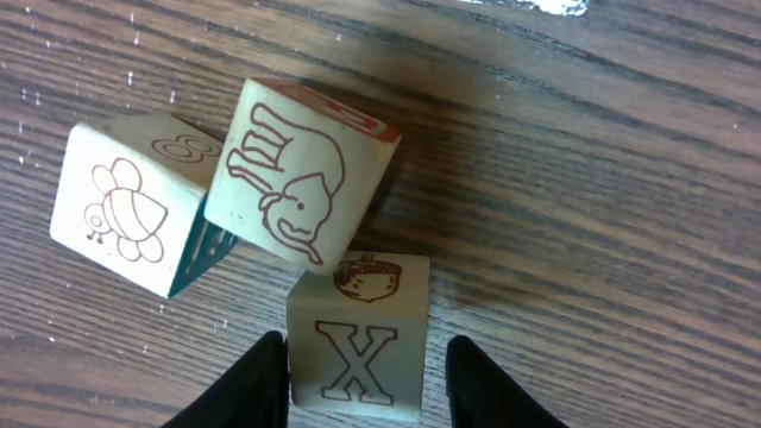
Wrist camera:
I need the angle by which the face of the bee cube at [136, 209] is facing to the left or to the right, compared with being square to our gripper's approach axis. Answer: 7 degrees to the left
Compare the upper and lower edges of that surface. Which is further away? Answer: The lower edge
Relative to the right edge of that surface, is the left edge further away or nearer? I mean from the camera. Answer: Further away
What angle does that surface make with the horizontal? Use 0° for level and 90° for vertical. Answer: 1 degree
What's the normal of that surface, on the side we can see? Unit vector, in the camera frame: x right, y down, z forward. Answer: x=-0.12, y=0.29, z=-0.95
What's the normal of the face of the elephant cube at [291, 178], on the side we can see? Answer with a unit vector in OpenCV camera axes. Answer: x=-0.12, y=0.29, z=-0.95
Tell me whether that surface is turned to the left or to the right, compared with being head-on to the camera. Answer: To the left
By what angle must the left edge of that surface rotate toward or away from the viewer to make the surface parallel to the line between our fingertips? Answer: Turn it 7 degrees toward the viewer
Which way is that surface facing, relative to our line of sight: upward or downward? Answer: Downward
